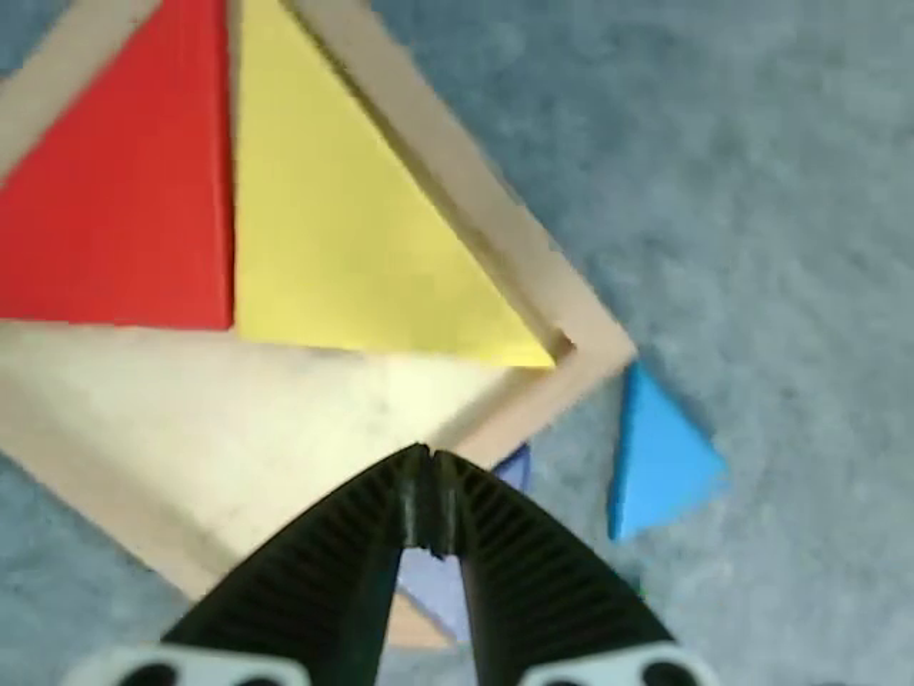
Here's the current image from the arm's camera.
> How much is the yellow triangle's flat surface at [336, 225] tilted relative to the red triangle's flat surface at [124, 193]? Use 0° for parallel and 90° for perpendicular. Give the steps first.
Normal (right, down, forward): x=0.03, y=0.31, z=-0.95
Other normal: x=0.01, y=0.31, z=-0.95
Result: 1°
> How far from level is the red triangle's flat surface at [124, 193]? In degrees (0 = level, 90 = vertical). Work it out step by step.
Normal (right, down, forward): x=0.01, y=0.31, z=-0.95
Up: x=0.03, y=0.31, z=-0.95
Result: 1°
